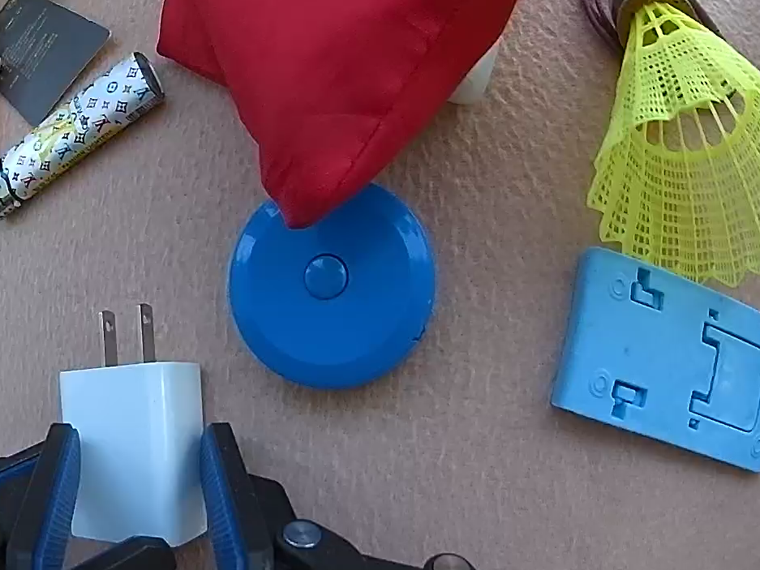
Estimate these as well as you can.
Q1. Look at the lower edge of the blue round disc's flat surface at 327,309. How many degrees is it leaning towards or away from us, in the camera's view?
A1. 7 degrees towards us

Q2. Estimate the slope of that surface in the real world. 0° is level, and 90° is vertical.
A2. 2 degrees

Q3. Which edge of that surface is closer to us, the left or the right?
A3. the right edge

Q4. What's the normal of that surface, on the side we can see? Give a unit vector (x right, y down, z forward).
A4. (-0.10, -0.16, -0.98)

